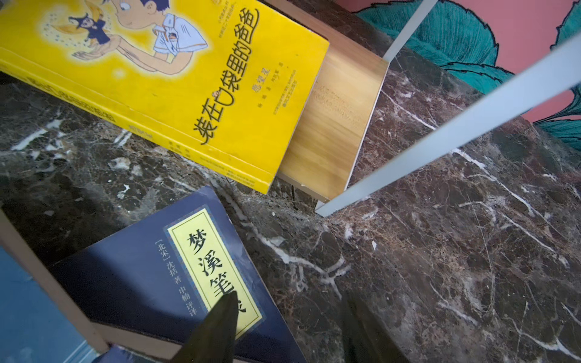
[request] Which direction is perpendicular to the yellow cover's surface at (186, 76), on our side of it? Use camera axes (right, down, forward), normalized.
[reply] (0.21, -0.29, -0.93)
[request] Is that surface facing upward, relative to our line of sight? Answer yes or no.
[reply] yes
